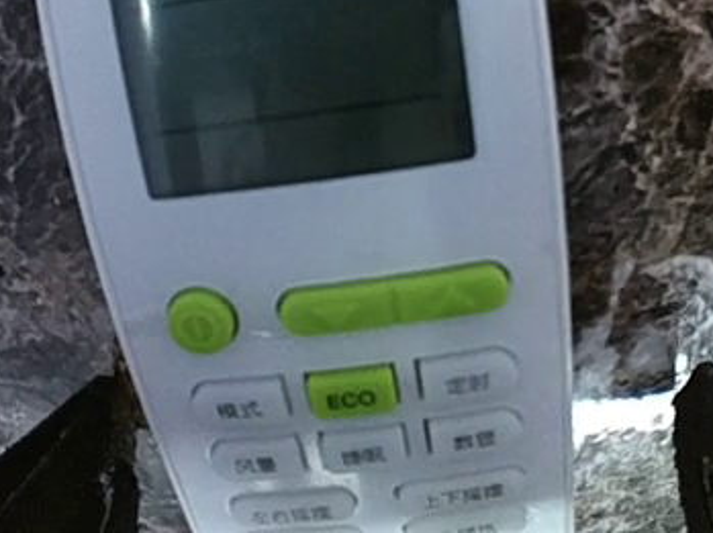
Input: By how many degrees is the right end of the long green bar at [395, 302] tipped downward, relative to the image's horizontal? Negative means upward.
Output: -8
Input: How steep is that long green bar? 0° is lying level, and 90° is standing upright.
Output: 2°
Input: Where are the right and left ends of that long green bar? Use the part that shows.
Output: [510, 284] and [278, 316]
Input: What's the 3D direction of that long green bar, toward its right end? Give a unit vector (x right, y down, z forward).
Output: [0.99, -0.13, -0.03]
